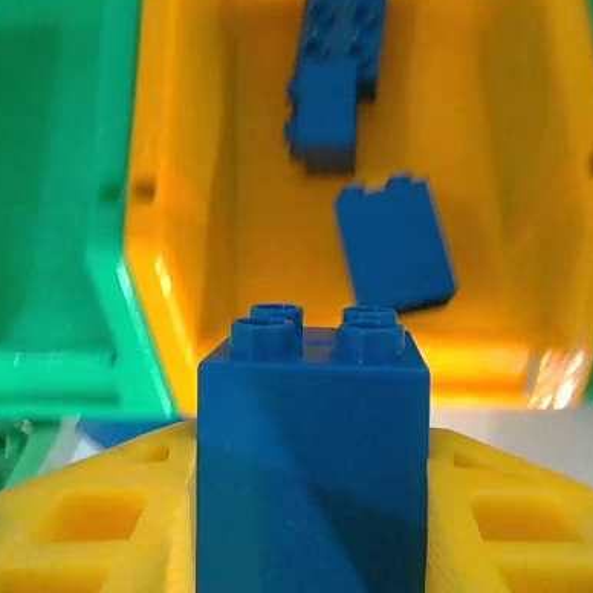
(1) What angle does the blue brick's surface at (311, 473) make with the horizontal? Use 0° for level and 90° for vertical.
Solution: 9 deg
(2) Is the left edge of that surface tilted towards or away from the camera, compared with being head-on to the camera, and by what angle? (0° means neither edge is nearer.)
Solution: 7 deg away from the camera
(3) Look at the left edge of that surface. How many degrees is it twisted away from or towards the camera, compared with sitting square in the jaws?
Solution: 6 deg away from the camera
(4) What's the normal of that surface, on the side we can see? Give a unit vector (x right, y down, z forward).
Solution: (-0.14, 0.07, -0.99)
